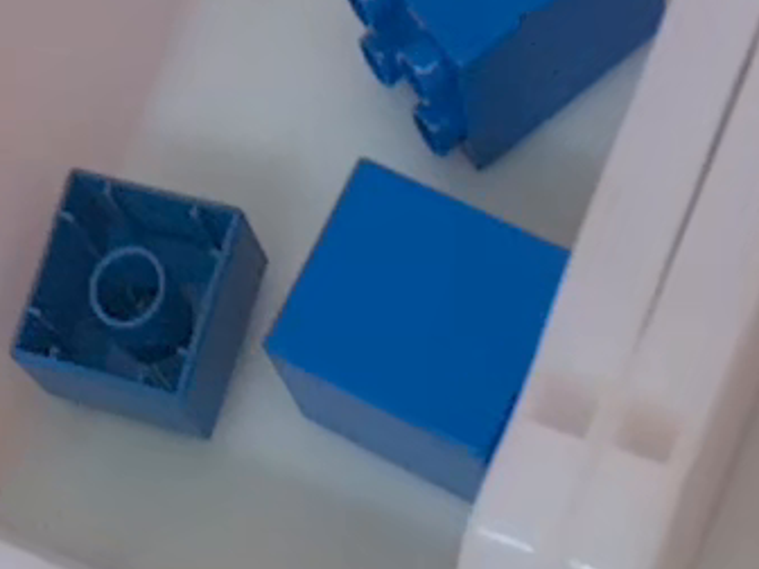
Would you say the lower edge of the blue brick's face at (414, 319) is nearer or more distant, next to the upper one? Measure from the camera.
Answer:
nearer
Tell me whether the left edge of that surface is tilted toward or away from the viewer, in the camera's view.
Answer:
away
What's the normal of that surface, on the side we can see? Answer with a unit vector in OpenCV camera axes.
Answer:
(-0.17, -0.40, -0.90)
